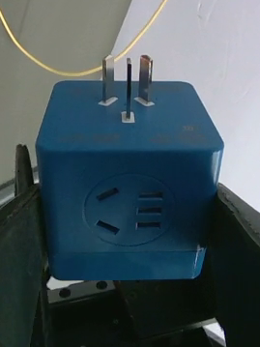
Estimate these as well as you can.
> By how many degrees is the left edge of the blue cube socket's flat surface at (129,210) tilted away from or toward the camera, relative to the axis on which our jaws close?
3° toward.
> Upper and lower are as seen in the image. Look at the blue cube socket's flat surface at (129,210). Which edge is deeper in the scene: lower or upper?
Lower.
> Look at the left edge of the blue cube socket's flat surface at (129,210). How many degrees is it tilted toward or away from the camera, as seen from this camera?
3° toward.
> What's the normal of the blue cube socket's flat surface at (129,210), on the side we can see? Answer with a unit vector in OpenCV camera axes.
(0.04, 0.55, -0.84)
